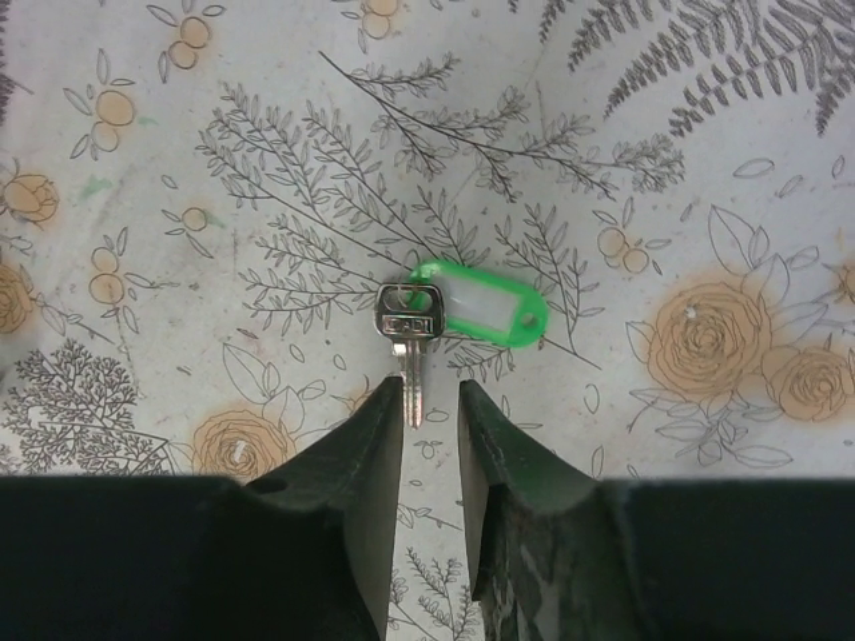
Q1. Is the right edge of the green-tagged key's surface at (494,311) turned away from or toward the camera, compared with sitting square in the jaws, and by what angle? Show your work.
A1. Normal (right, down, forward): [-0.09, 0.17, -0.98]
Line between the fingertips: [1.00, 0.00, -0.02]
Result: 4° toward

